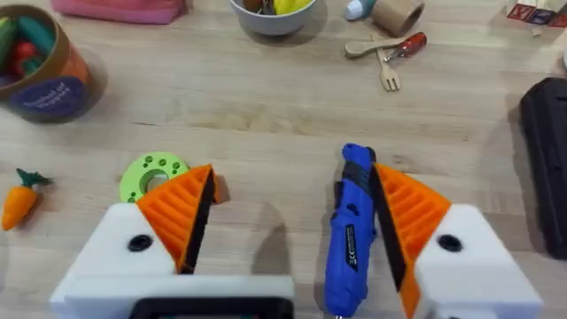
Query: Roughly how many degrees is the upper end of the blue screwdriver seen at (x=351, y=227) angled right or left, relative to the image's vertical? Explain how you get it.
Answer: Ends: upper (x=358, y=144); lower (x=344, y=318)
Result: right by 4°
